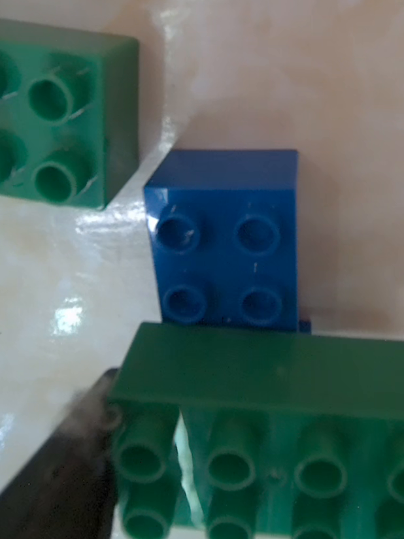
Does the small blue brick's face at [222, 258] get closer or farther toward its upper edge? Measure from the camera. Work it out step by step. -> Normal (right, down, forward): [-0.17, 0.55, -0.82]
Result: closer
